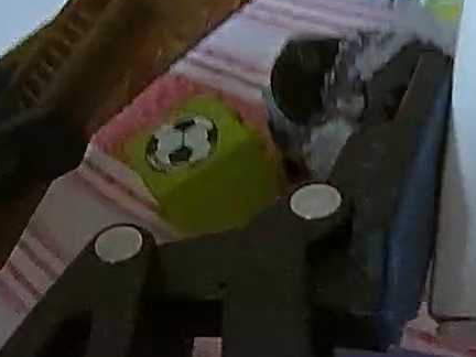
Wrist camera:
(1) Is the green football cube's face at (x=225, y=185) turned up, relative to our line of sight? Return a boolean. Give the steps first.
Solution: Normal (right, down, forward): (0.44, 0.50, -0.74)
Result: False
